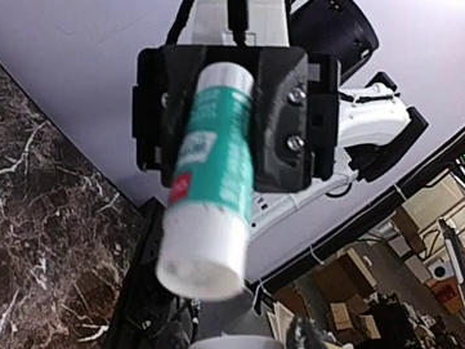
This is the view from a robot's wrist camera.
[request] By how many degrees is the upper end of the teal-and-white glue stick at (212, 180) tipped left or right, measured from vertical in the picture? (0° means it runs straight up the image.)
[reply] right by 6°
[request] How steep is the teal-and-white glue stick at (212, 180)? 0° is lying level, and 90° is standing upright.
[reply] 16°
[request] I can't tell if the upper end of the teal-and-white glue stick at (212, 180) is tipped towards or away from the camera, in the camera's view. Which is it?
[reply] away
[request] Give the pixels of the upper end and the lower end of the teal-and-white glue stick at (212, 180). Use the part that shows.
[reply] (225, 62) and (200, 299)
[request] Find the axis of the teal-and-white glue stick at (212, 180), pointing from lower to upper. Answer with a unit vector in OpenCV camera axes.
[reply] [0.05, -0.74, 0.67]
